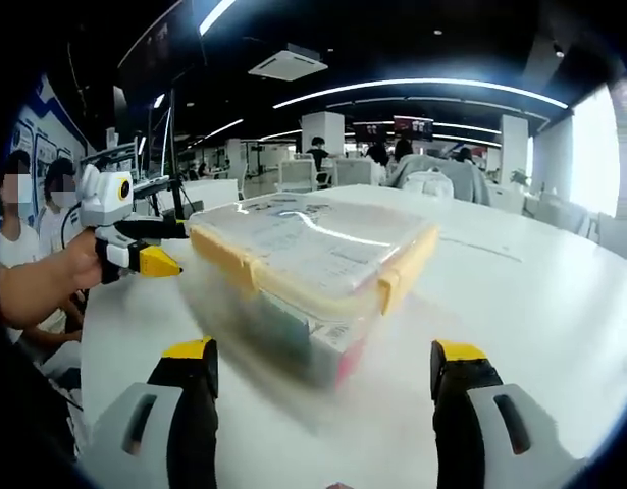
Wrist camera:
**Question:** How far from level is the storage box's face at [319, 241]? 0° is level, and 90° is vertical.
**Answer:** 2 degrees

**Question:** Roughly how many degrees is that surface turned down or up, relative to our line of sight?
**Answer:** 66 degrees up

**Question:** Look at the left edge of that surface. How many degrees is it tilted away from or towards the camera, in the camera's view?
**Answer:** 1 degree away

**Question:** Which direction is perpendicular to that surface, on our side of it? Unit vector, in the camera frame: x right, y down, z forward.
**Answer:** x=-0.02, y=-0.91, z=-0.42

